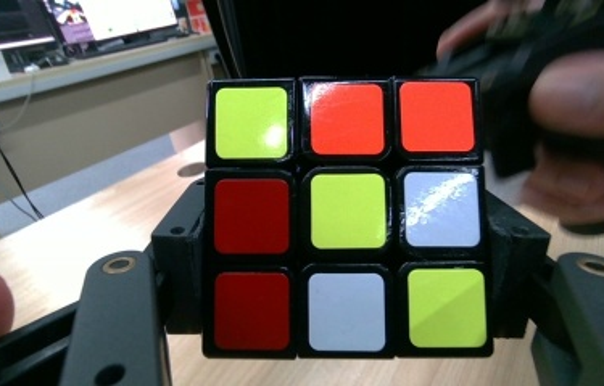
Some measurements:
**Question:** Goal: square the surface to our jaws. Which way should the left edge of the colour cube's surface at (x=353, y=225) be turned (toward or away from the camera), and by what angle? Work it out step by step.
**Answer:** Normal (right, down, forward): [-0.06, -0.06, -1.00]
Line between the fingertips: [1.00, 0.00, 0.02]
Result: Turn it toward the camera by 5°

